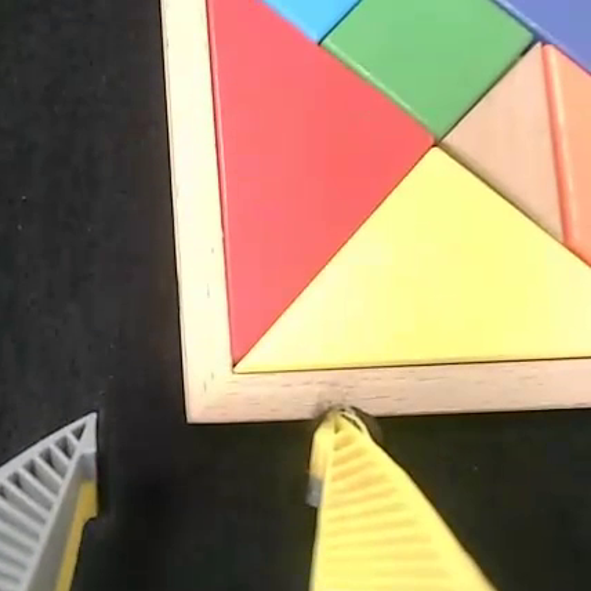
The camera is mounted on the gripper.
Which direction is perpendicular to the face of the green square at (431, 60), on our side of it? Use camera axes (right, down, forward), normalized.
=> [0.24, -0.20, -0.95]
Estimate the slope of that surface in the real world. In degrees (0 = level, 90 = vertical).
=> 1°
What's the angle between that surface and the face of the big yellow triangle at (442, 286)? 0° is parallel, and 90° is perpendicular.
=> 1°
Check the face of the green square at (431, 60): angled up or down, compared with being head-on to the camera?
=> up
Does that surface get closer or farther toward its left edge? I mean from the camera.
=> closer
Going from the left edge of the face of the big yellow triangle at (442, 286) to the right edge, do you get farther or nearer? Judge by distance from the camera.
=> farther
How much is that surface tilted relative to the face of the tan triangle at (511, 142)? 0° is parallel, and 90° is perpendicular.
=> 0°
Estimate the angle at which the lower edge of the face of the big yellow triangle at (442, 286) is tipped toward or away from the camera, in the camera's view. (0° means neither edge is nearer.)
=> 13° toward the camera
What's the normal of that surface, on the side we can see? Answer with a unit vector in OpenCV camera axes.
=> [0.23, -0.20, -0.95]
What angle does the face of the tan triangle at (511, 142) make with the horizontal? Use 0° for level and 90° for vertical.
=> 1°
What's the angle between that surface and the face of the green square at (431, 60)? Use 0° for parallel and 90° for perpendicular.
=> 1°
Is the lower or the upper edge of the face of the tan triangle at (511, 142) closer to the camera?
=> the lower edge
